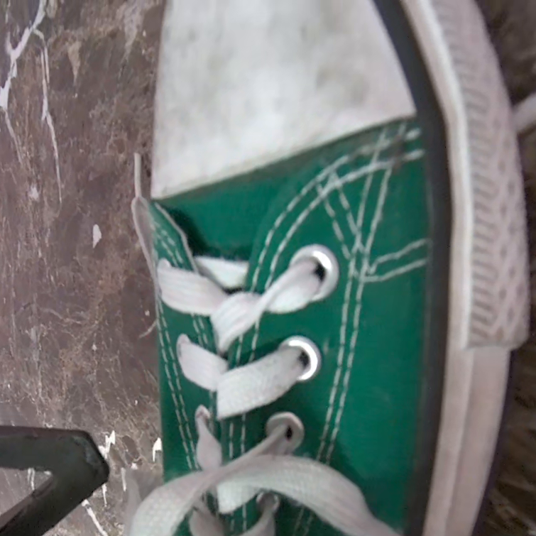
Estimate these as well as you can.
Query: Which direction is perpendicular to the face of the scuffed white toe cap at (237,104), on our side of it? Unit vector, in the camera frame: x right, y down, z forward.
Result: [-0.65, -0.01, -0.76]
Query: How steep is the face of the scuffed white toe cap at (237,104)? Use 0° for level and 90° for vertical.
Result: 6 degrees
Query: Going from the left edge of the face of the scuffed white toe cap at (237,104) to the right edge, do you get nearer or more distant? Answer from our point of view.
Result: nearer
